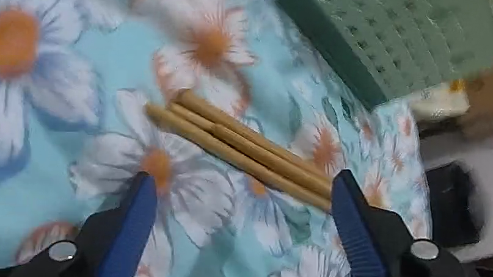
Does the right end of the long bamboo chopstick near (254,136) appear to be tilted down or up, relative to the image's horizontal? Down
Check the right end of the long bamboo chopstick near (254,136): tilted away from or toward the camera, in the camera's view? Away
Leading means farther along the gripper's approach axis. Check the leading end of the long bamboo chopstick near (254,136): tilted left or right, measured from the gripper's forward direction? Right
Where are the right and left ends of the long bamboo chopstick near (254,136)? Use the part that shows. (331,179) and (177,92)
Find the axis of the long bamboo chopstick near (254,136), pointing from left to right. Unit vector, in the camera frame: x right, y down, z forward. [0.63, 0.34, 0.70]
